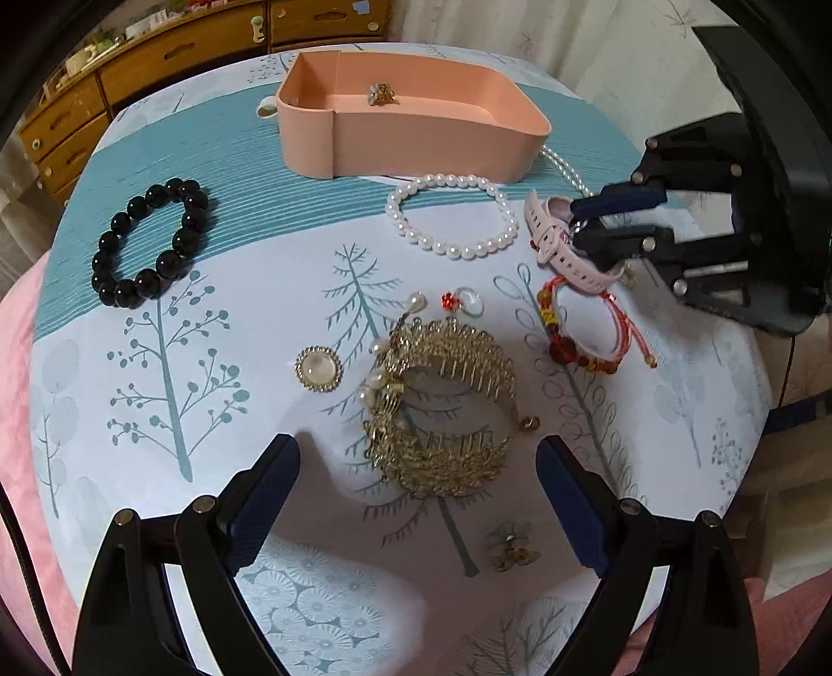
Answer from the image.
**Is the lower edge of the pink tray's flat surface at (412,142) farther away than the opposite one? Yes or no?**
yes

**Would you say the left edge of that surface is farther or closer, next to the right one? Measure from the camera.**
closer

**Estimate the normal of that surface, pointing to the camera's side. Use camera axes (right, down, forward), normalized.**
(0.14, 0.93, -0.34)

